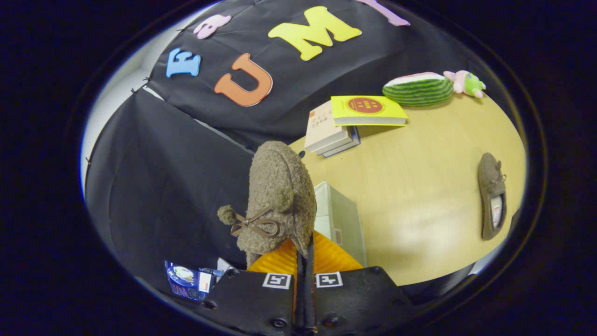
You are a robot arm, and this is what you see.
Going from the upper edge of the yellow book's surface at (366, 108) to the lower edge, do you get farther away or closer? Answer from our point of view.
closer
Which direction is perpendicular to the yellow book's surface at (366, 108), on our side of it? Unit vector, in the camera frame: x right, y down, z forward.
(-0.23, -0.56, -0.80)
